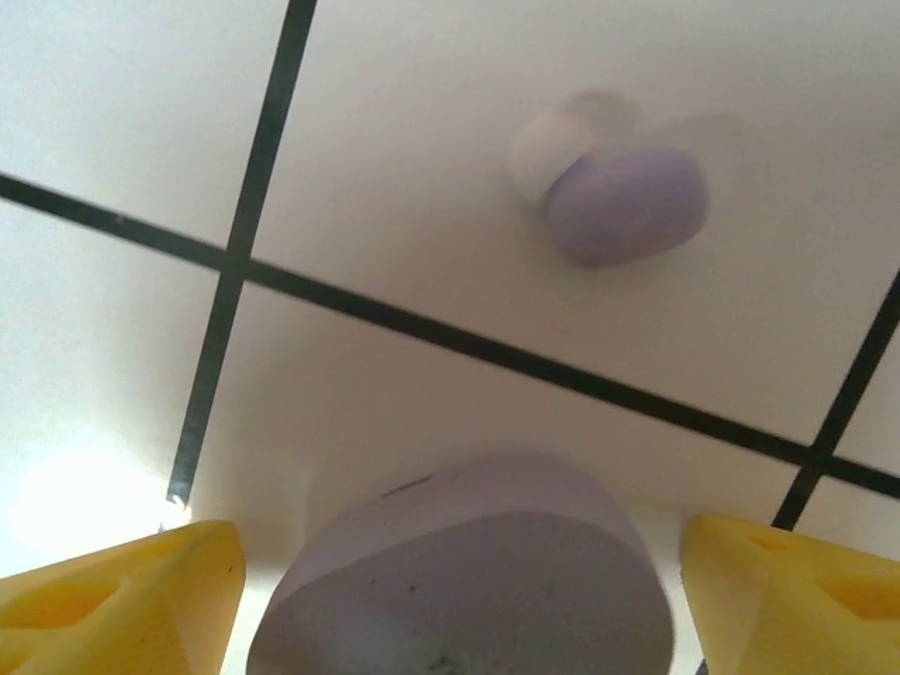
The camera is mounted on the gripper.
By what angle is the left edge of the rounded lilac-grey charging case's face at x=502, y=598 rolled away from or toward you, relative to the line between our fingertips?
toward me by 1°
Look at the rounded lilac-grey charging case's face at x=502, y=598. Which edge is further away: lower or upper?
the lower edge
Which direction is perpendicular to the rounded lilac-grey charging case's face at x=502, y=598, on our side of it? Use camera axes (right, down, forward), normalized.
[0.01, 0.10, -0.99]
